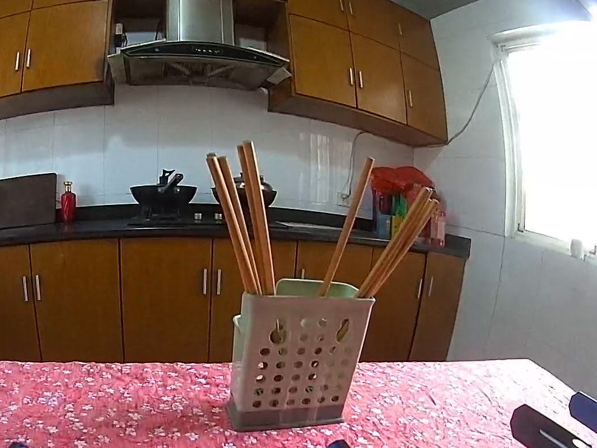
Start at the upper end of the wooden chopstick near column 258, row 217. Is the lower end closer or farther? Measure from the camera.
Farther
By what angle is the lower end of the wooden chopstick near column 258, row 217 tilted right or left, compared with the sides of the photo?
Right by 10°
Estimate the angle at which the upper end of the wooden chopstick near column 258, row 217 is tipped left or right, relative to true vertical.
Left by 12°
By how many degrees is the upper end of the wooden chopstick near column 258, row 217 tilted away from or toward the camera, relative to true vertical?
Toward by 29°
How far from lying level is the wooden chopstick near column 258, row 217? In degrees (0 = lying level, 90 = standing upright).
59°
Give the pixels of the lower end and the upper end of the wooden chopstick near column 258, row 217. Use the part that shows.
column 270, row 295 and column 243, row 141
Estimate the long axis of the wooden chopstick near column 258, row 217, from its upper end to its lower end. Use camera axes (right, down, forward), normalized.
(0.05, 0.85, 0.53)
